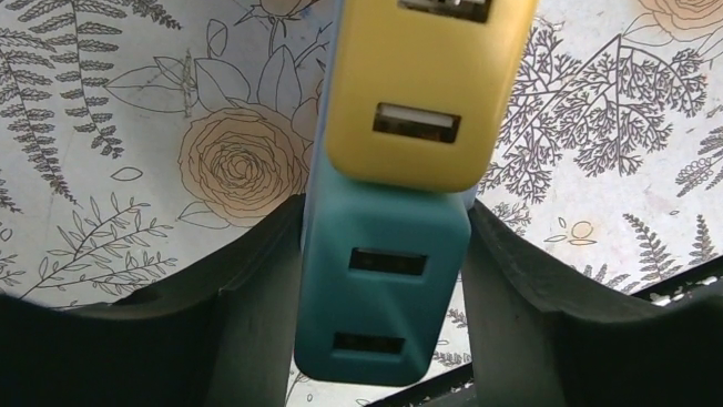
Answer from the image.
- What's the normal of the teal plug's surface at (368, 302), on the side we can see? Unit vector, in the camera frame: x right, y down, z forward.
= (-0.01, 0.52, -0.85)
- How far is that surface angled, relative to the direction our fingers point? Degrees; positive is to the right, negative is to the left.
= 3
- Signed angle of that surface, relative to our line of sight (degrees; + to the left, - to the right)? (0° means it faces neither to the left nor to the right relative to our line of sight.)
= -1
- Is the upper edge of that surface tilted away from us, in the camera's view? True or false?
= false
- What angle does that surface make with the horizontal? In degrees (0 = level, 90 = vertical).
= 2 degrees
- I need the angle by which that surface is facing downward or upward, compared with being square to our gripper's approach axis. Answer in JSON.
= {"direction": "up", "degrees": 25}
